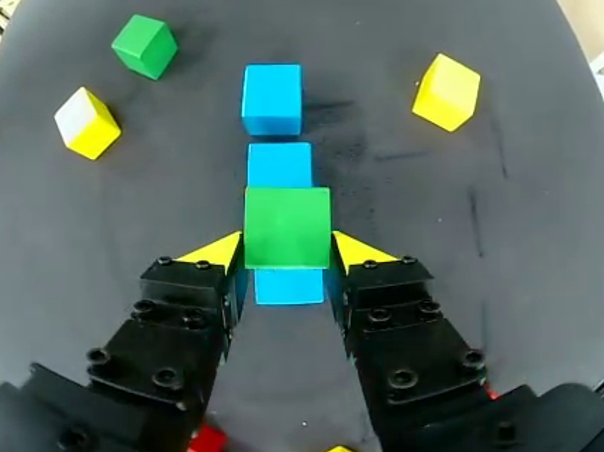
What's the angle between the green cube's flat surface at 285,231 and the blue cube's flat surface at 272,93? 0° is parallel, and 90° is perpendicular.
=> 6°
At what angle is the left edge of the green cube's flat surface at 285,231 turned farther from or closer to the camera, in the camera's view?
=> 3° farther from the camera
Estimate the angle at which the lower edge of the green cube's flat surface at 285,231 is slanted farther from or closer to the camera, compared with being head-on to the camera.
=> 6° closer to the camera
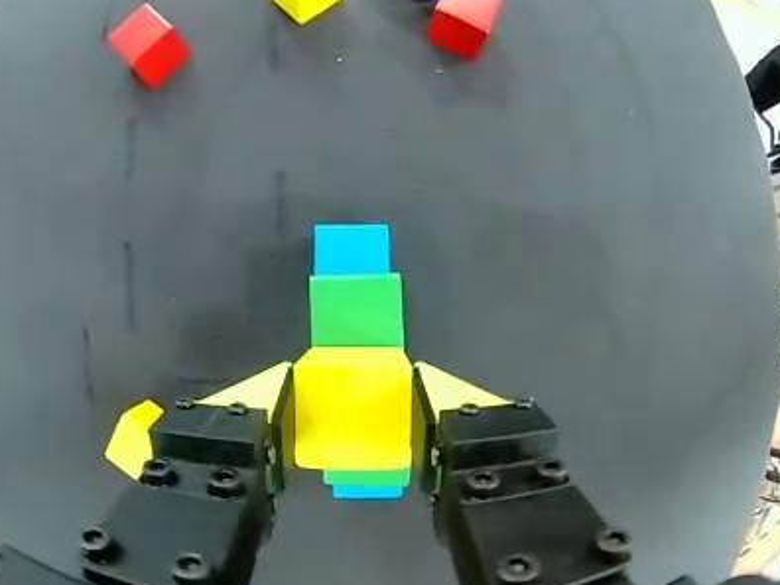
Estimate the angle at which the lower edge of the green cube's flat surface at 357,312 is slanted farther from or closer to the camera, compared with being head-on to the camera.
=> 3° farther from the camera
